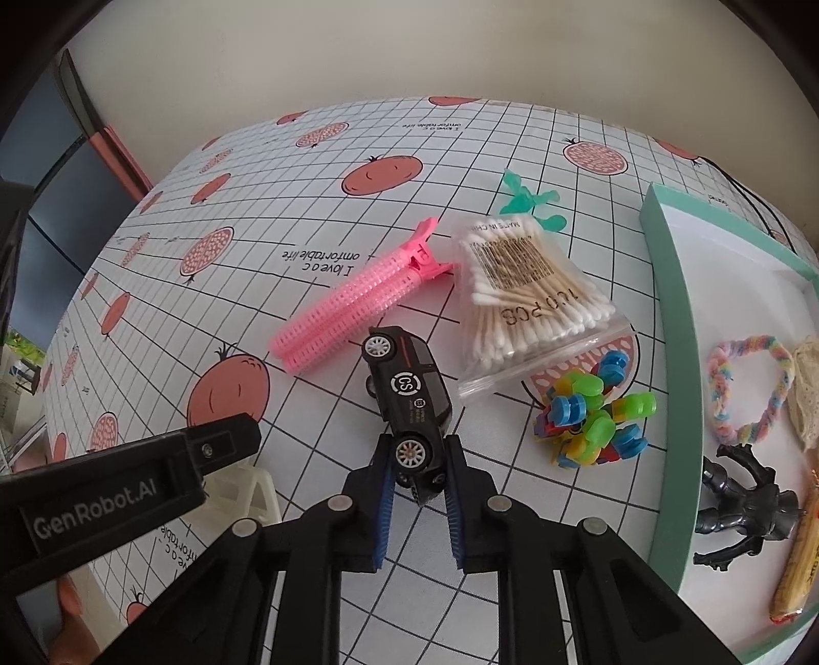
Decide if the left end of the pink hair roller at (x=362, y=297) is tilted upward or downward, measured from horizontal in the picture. downward
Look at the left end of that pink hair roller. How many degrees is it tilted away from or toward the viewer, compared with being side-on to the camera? 4 deg toward the viewer
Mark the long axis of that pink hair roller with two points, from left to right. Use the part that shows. (x=279, y=363) and (x=450, y=236)
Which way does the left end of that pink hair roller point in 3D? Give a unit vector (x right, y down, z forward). [-0.79, 0.60, -0.11]
